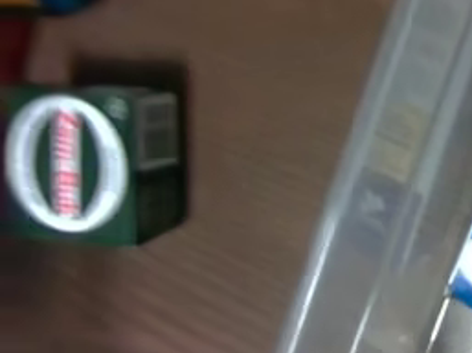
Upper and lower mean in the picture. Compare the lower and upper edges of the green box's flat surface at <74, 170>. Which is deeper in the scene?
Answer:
the lower edge
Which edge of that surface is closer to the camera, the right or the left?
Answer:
the right edge
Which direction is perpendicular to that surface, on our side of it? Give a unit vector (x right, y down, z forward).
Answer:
x=-0.63, y=0.18, z=-0.75
